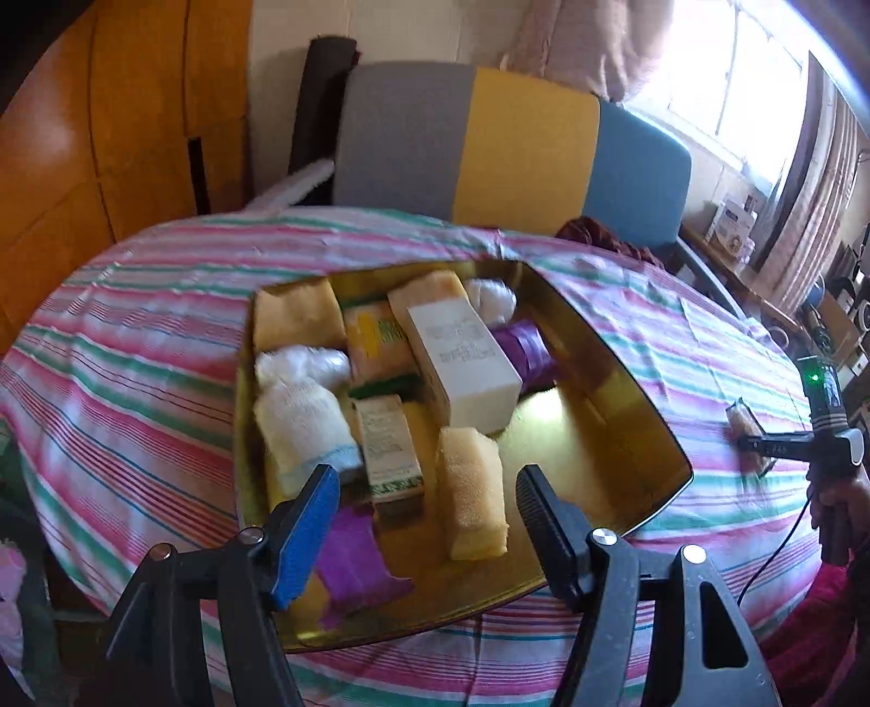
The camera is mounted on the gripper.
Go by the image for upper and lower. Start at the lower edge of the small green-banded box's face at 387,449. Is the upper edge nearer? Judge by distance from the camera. No.
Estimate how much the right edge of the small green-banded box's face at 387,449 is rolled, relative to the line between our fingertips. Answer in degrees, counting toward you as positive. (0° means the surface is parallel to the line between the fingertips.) -1
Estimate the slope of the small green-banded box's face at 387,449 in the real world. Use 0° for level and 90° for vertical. 4 deg.
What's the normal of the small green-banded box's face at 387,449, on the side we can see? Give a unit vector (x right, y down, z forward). [0.05, -0.71, -0.70]
